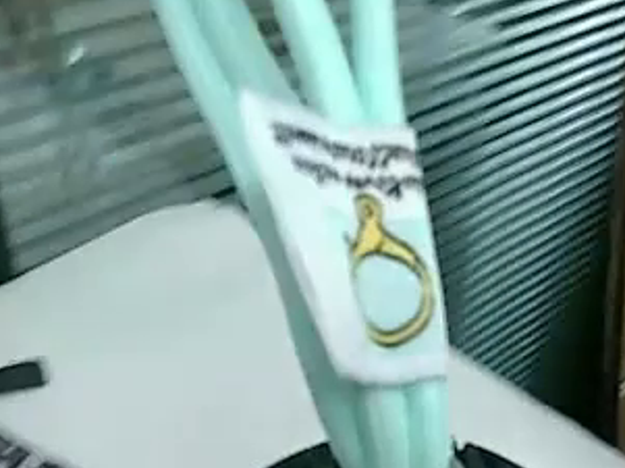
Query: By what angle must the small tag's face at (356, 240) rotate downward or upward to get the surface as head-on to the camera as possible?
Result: turn it 6 degrees down
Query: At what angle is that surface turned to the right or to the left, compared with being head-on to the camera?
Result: 24 degrees right
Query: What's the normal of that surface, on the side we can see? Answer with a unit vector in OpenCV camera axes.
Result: (0.37, -0.09, -0.92)
